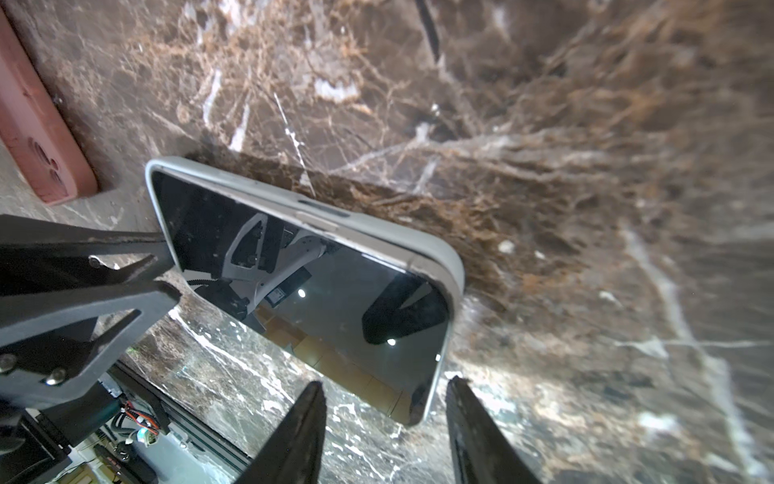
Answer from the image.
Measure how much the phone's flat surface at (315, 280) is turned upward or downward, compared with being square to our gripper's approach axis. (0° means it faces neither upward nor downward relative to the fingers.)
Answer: downward by 1 degree
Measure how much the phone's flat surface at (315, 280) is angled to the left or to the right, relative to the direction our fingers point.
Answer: to the left by 26 degrees
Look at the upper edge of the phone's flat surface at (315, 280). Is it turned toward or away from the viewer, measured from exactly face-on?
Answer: toward the viewer
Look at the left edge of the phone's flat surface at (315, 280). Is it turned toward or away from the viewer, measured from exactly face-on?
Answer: away from the viewer
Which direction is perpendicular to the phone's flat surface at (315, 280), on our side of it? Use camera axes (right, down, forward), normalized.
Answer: [-0.43, 0.43, -0.79]
